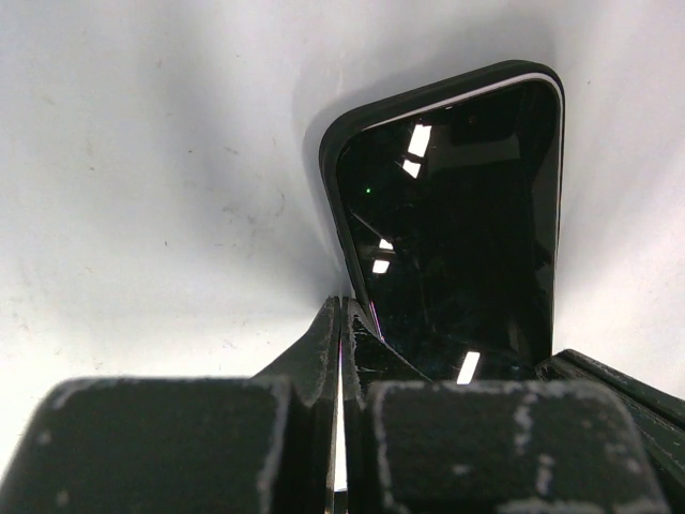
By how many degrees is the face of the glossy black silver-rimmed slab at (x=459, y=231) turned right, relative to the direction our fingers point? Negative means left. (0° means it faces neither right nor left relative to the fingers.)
15
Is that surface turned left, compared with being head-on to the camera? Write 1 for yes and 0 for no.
0
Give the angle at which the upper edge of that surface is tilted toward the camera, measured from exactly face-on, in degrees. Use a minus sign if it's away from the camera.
28
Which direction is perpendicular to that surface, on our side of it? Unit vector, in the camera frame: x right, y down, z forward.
[0.25, 0.47, -0.85]
